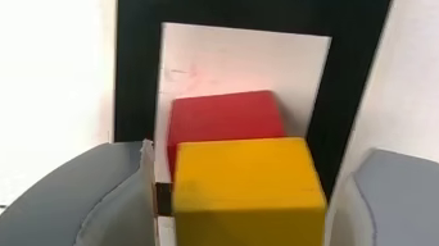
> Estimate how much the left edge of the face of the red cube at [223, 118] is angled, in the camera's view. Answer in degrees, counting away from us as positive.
7
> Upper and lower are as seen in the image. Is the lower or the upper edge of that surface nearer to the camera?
The lower edge
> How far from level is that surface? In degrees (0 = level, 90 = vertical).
87 degrees
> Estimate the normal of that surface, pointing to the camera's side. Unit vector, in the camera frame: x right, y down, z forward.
x=-0.06, y=-0.88, z=-0.47
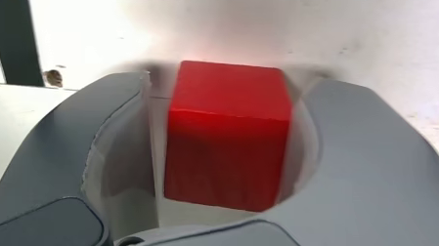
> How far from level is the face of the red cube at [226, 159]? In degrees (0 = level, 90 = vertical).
1 degree
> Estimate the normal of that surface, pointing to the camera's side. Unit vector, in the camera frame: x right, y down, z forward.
x=-0.04, y=0.50, z=-0.87
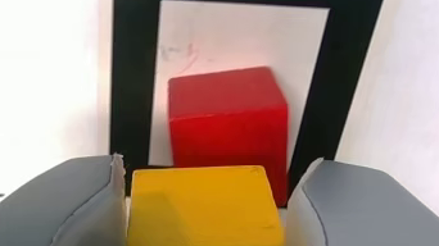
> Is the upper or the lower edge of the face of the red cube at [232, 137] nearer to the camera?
The upper edge
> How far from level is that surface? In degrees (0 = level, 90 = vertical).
2 degrees
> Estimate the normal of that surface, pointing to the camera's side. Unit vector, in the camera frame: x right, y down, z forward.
x=0.05, y=0.41, z=-0.91
